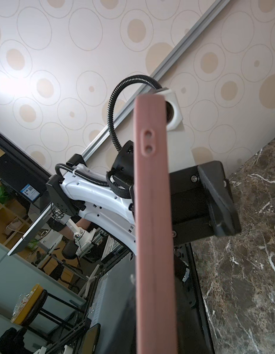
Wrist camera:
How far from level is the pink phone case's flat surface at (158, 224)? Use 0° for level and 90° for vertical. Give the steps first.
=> Normal (right, down, forward): (-0.06, -0.22, -0.97)
Up: (-0.72, -0.66, -0.23)
Result: 65°.
